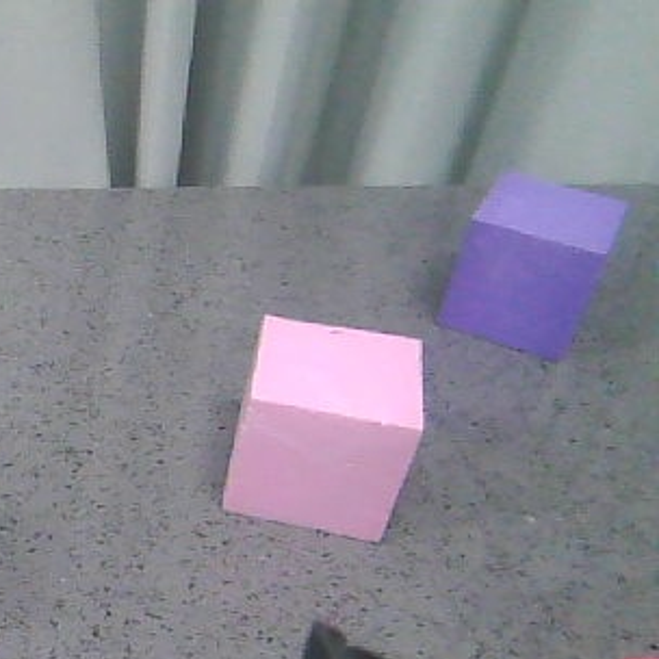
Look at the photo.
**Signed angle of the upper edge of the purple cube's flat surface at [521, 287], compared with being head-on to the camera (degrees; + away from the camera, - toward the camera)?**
-26

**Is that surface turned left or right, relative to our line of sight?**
left

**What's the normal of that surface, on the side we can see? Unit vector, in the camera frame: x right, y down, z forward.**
[-0.34, 0.46, -0.82]

